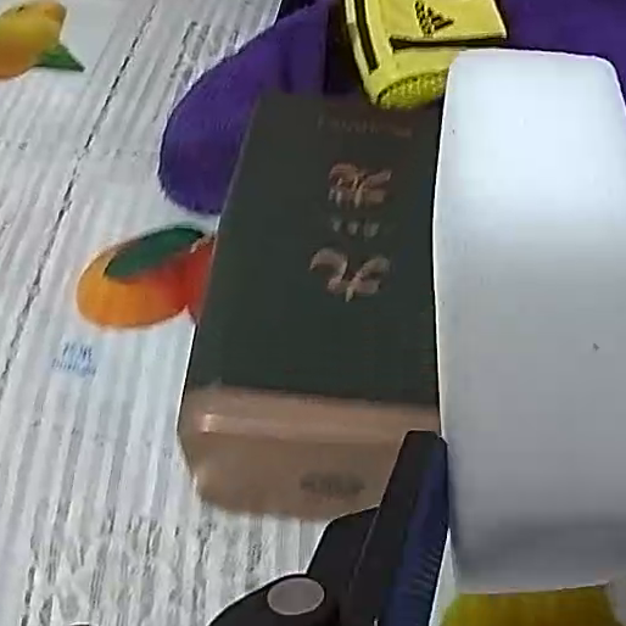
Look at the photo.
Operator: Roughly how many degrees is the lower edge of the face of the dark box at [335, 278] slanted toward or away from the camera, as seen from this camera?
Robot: 36° toward
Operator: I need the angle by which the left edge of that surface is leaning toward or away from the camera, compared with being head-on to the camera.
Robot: 3° toward
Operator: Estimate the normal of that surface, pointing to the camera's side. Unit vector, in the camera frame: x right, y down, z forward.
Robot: x=0.01, y=-0.55, z=-0.84
